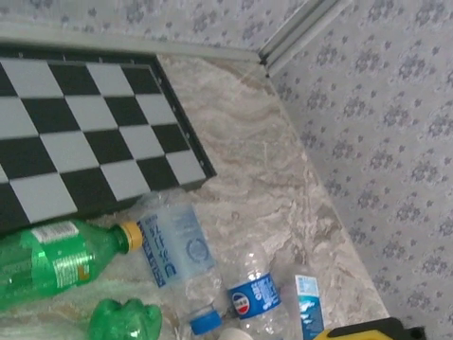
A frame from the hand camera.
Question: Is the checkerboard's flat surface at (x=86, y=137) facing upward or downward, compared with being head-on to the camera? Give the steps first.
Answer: Normal (right, down, forward): [0.56, -0.45, -0.70]
Result: Upward.

